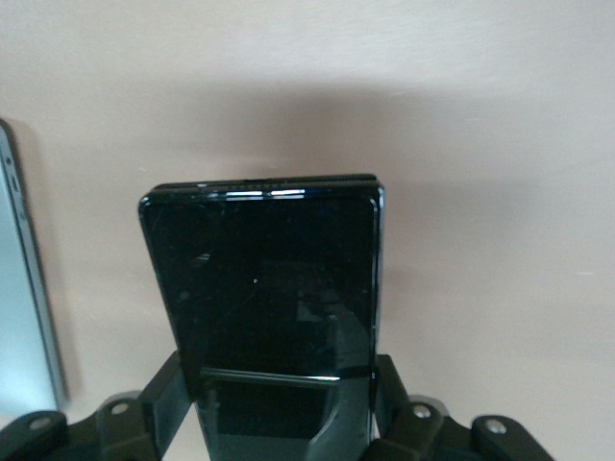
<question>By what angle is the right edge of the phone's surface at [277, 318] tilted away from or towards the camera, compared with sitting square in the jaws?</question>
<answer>5° towards the camera.</answer>
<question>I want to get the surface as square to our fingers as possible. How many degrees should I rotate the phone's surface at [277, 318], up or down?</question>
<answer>Turn it 17° up.</answer>
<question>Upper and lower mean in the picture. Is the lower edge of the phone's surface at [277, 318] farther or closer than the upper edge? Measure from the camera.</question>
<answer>Farther.</answer>
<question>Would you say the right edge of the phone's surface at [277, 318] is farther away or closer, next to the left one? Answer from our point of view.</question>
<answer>Closer.</answer>
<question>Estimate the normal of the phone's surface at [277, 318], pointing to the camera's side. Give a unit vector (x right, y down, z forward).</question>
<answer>(-0.07, 0.40, -0.91)</answer>
